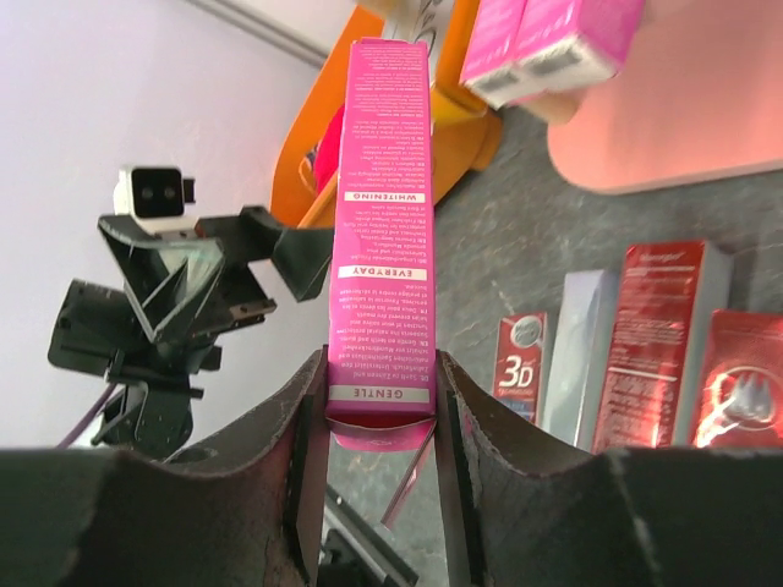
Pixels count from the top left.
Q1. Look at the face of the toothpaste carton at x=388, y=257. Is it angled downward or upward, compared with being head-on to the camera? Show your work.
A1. Normal (right, down, forward): (0.12, -0.41, -0.90)
Result: Up.

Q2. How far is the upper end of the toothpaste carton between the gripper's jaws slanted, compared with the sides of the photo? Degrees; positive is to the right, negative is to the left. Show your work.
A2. Ends: upper x=387, y=40; lower x=380, y=450
Result: 1

